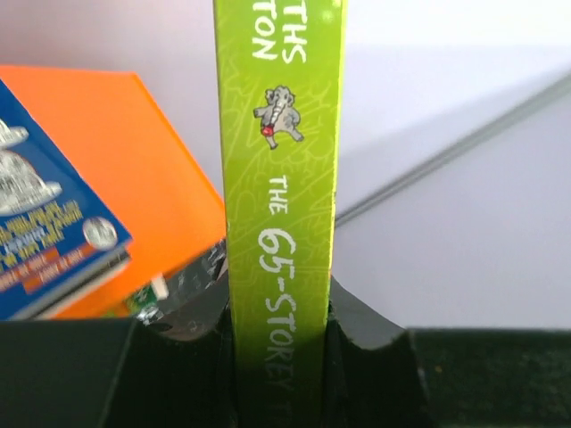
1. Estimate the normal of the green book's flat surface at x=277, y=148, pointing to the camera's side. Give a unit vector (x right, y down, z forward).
(0.00, 0.33, -0.94)
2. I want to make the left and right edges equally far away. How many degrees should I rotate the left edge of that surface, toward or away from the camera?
Turn it toward the camera by 1 degree.
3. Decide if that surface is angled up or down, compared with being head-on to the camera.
Down.
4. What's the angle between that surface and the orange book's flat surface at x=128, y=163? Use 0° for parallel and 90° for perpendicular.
71 degrees.
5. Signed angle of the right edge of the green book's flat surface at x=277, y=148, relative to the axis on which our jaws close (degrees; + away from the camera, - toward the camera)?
0
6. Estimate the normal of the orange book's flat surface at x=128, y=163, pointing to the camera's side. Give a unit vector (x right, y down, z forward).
(0.70, -0.49, -0.52)
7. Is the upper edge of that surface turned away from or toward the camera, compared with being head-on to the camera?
Away.
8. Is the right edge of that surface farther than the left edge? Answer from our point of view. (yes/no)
Yes.
